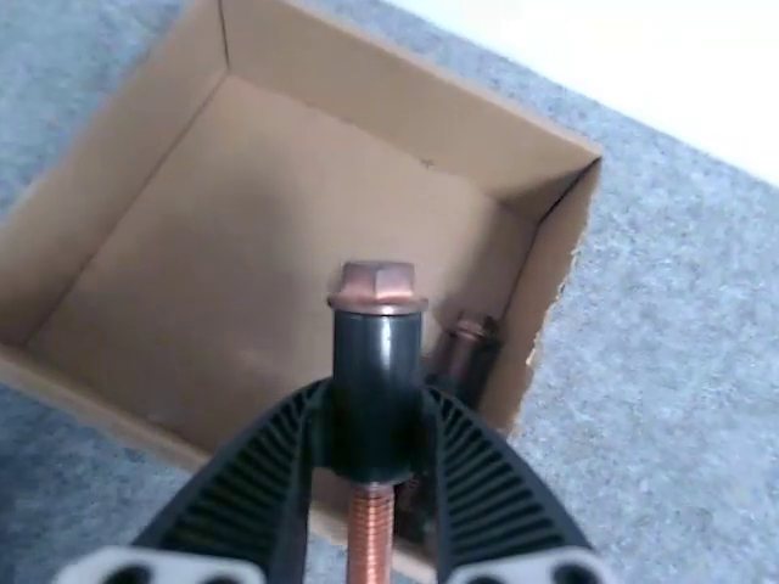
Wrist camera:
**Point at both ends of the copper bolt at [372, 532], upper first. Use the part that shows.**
[374, 483] and [369, 583]

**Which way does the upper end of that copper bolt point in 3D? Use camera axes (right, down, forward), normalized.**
(0.05, -1.00, -0.06)

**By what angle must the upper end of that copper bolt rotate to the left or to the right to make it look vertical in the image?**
Turn it 3 degrees left

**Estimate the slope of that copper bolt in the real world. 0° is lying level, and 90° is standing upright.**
24 degrees

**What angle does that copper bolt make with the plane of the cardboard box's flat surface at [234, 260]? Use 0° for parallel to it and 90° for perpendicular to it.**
23 degrees

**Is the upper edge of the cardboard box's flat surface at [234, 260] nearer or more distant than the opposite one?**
More distant

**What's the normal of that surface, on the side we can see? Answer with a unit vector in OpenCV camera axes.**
(0.14, -0.33, -0.93)

